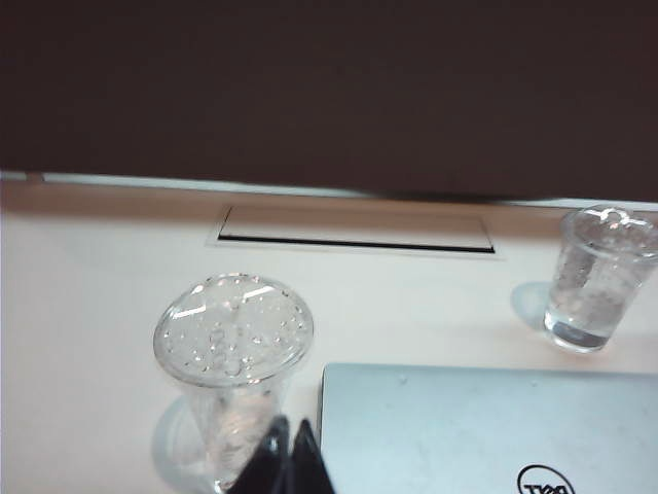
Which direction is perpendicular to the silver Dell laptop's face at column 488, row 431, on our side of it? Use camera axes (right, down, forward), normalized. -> [0.03, -0.84, -0.55]
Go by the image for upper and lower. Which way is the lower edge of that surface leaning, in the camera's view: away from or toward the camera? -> toward the camera
